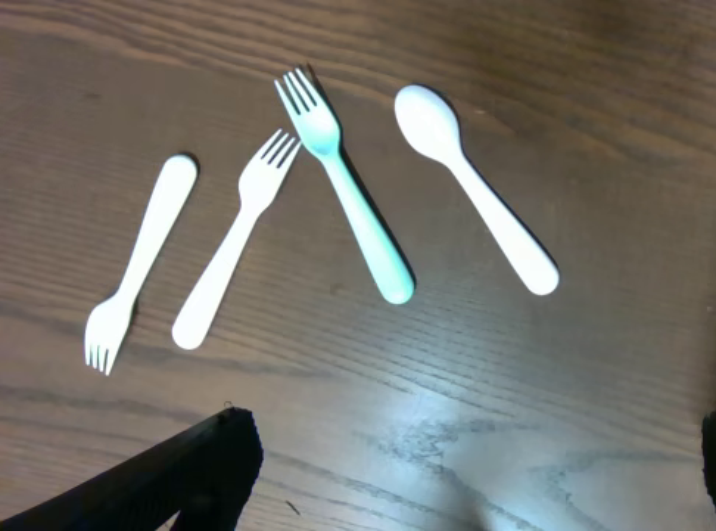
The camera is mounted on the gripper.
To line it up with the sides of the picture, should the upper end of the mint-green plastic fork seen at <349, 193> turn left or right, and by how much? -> turn it 27 degrees right
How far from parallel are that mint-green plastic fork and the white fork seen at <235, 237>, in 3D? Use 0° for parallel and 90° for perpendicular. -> 55 degrees
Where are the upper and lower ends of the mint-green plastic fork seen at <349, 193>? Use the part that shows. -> <288, 71> and <404, 302>
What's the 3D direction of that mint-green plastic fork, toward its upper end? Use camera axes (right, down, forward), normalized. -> [-0.44, -0.90, 0.07]
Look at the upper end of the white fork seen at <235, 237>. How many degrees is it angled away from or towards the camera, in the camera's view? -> 16 degrees towards
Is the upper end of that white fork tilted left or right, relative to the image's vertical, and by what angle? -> 26 degrees right
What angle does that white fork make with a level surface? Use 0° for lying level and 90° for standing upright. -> 1 degree
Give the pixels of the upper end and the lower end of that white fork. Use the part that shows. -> <285, 133> and <182, 348>
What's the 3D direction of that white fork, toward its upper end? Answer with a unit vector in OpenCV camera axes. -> [0.44, -0.87, -0.21]
